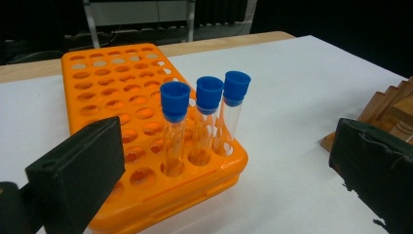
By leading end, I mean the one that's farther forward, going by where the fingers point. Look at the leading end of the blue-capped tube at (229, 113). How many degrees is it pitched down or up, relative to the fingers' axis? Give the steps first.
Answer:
Ends: lower (219, 154); upper (239, 71)
Axis, upper to lower (right, down, forward): (-0.10, 0.71, 0.69)
Fingers: (0.00, -0.30, 0.95)
Result: down by 63 degrees
